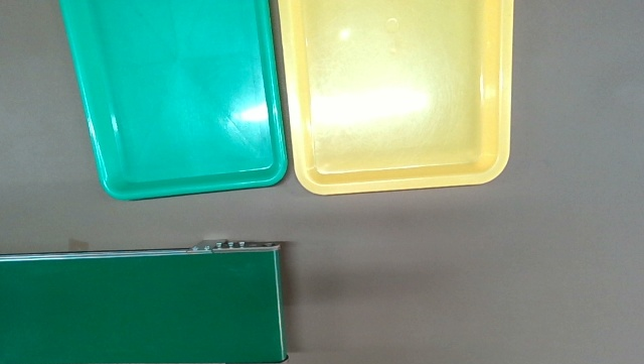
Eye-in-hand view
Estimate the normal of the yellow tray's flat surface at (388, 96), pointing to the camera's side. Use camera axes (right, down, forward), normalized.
x=-0.07, y=0.07, z=-1.00
